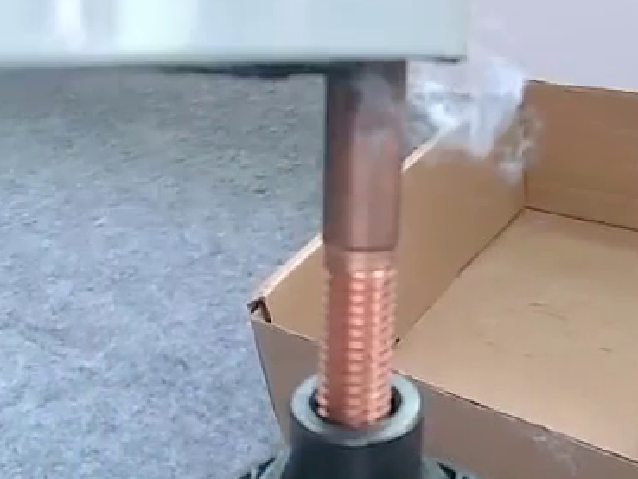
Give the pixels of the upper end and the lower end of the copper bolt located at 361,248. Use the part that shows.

366,59 and 357,426

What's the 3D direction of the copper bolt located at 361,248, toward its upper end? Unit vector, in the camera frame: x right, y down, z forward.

x=0.01, y=-0.94, z=-0.34

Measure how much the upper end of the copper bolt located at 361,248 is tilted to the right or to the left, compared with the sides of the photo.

1° right

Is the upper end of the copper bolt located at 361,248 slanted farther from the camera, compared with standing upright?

yes

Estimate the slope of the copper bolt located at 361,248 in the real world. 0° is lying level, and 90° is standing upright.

75°

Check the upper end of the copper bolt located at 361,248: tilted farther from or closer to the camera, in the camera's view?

closer

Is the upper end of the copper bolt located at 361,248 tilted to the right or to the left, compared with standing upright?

right

